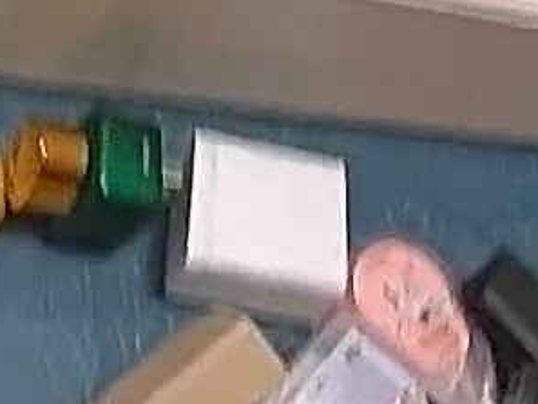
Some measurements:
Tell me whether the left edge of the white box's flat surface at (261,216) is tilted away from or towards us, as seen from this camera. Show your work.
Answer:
Normal (right, down, forward): x=0.34, y=-0.51, z=-0.79
Result: towards us
